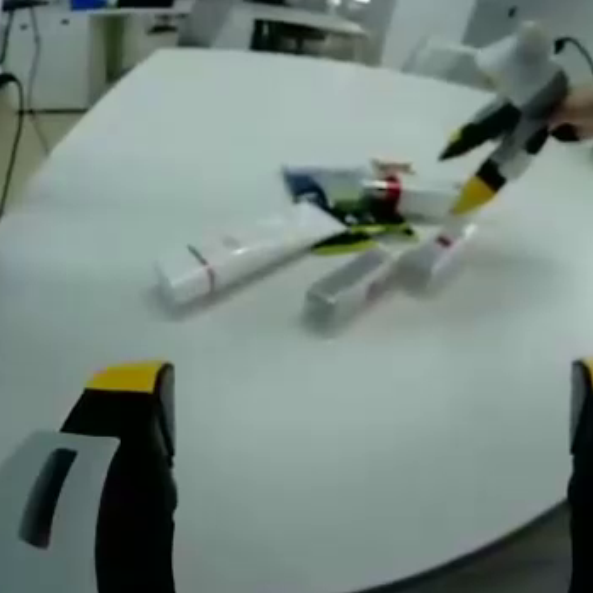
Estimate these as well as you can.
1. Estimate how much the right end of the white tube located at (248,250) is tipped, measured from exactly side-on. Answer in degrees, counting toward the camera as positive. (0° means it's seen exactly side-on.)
-36
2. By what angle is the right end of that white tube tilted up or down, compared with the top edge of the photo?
up by 24 deg
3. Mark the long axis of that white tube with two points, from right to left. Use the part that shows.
(338,211) and (159,289)
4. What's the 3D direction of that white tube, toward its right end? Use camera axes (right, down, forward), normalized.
x=0.68, y=-0.43, z=0.60
